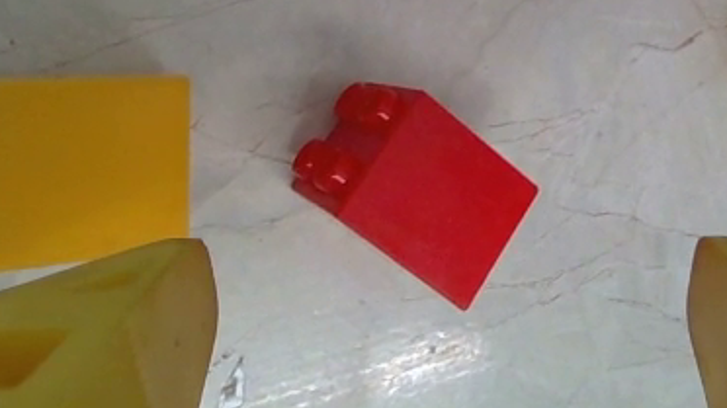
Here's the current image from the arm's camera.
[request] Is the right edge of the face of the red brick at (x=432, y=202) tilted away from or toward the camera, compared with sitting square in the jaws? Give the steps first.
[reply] Normal (right, down, forward): [0.36, 0.19, -0.91]
Line between the fingertips: [0.99, 0.01, -0.10]
Result: away
